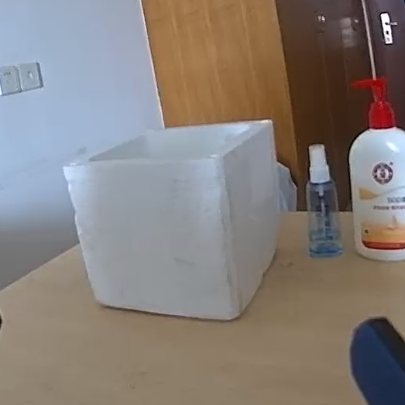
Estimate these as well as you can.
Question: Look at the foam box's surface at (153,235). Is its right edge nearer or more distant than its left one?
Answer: Nearer.

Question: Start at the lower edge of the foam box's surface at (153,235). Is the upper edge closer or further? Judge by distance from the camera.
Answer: Closer.

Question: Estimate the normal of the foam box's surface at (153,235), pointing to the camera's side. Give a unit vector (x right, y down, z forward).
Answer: x=-0.39, y=0.35, z=-0.85

